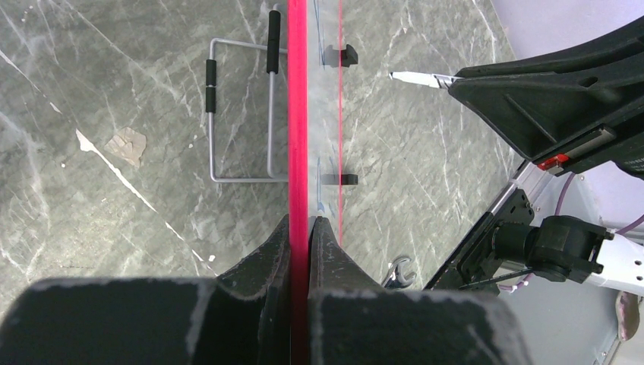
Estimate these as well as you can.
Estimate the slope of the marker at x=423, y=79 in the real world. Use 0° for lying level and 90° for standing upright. 48 deg
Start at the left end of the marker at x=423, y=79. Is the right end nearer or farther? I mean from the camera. nearer
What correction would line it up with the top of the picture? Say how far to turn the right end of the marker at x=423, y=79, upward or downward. turn it up by 8 deg
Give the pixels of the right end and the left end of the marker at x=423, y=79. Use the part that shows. x=459, y=84 and x=389, y=74
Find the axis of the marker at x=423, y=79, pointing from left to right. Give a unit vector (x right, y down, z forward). [0.89, 0.25, -0.37]
